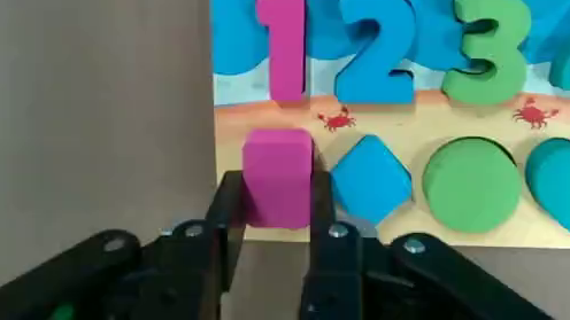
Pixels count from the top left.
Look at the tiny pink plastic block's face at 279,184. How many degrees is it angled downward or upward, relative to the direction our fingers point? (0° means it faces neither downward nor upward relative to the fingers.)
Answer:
2° down.
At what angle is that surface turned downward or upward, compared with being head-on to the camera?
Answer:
26° down.
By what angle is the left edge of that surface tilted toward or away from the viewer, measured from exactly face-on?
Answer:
4° away.
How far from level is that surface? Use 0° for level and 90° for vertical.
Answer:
4°.
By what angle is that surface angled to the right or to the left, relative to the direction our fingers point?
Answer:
0°.
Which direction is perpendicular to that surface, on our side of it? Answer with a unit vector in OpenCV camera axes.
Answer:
(-0.05, 0.39, -0.92)
